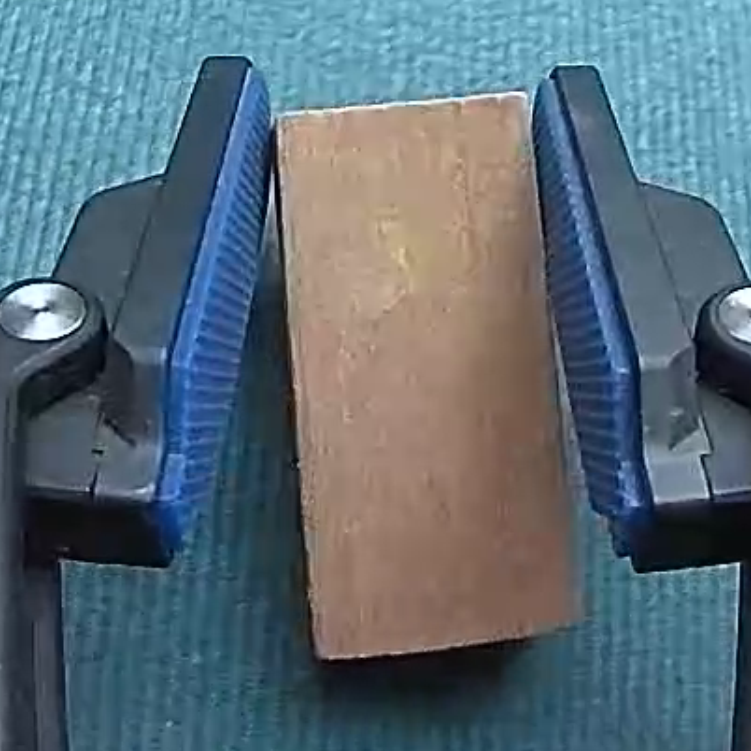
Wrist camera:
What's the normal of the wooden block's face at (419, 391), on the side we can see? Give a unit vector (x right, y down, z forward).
x=0.08, y=0.00, z=-1.00
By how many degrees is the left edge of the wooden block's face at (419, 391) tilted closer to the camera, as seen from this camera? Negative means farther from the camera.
7
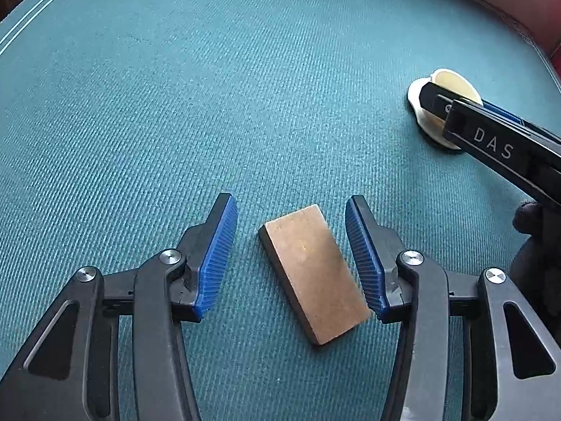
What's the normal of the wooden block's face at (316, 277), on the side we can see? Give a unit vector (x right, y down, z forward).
x=0.17, y=-0.30, z=-0.94
